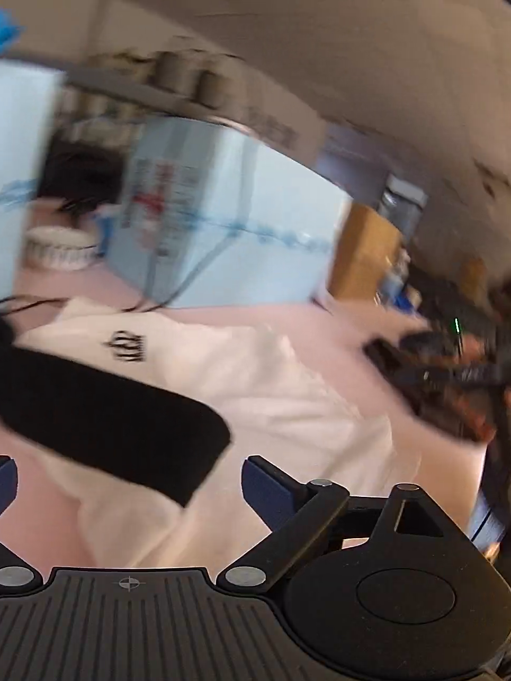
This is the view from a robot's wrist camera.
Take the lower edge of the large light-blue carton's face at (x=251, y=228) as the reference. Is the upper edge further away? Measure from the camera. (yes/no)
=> no
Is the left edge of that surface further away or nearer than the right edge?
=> nearer
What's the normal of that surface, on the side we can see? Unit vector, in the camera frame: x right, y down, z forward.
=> (0.73, 0.52, -0.44)
